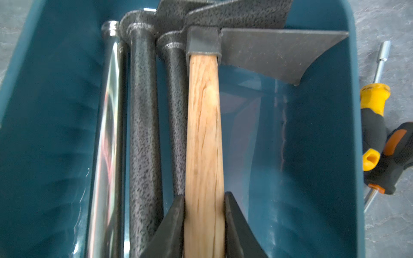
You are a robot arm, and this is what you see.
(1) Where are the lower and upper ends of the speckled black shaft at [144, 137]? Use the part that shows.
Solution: [148, 254] and [141, 28]
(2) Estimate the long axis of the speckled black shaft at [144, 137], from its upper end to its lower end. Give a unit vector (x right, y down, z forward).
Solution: (0.15, 0.96, -0.24)
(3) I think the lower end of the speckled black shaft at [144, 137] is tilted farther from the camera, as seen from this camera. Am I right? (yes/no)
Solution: no
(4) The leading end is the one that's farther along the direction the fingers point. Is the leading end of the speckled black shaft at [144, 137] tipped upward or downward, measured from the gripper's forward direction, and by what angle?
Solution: up by 48°
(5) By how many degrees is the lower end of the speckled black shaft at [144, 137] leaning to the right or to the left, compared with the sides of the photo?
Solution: right by 2°
